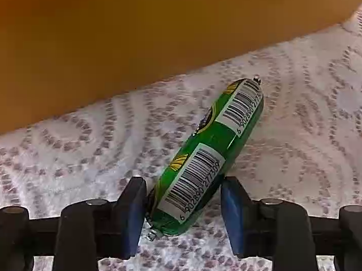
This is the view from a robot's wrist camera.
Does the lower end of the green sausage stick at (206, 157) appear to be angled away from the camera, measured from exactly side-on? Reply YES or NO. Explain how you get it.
Ends: lower (152, 234); upper (258, 79)
Axis, upper to lower (right, down, forward): (-0.51, 0.67, -0.54)
Result: NO
